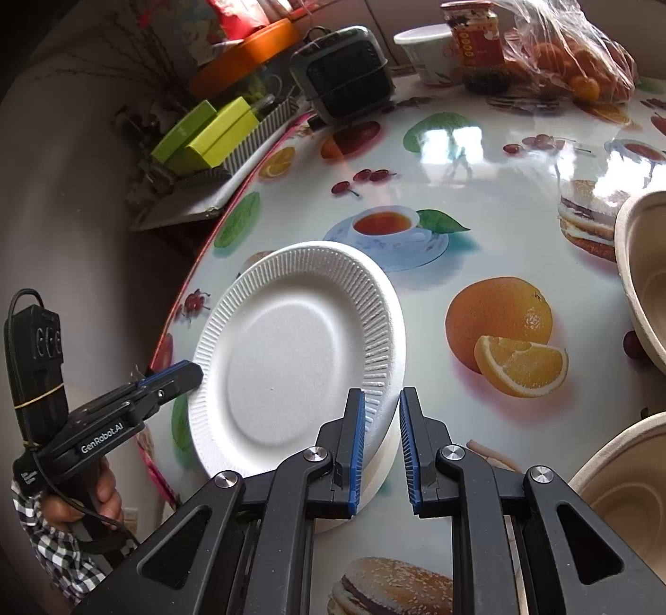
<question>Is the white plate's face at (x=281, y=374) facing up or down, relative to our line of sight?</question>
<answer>Up.</answer>
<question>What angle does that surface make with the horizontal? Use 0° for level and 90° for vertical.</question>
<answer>2°.</answer>
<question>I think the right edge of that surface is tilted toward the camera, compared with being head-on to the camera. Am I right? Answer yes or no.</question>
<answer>Yes.</answer>
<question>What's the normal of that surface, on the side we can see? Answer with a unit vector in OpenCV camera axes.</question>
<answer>(-0.50, -0.40, -0.77)</answer>
